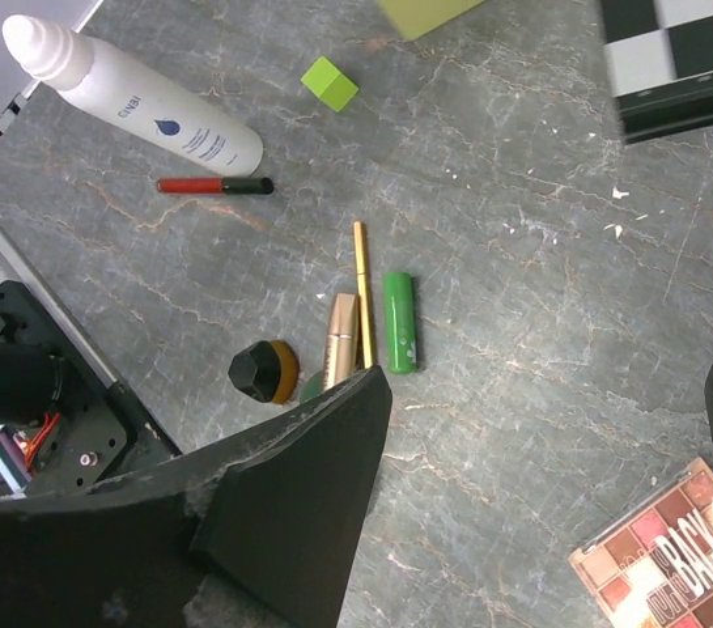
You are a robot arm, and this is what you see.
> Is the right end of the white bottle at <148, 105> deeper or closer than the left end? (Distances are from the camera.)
Deeper.
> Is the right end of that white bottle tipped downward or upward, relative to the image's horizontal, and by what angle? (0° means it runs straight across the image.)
29 degrees down.
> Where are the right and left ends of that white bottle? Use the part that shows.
<258, 165> and <2, 25>
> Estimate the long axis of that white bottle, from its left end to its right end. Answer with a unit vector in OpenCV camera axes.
[0.57, 0.17, 0.80]
